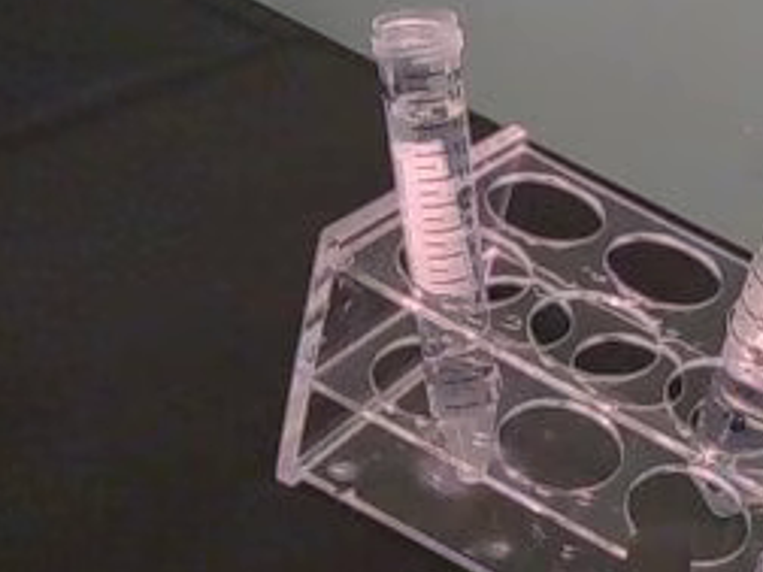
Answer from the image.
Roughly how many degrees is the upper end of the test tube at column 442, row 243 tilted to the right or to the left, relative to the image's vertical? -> 8 deg left.
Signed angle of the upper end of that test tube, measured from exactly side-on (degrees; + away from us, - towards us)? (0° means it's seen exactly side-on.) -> -21
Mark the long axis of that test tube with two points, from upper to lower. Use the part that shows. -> column 412, row 9 and column 474, row 480
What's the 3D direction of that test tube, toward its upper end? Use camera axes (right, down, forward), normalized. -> x=-0.15, y=-0.92, z=-0.37
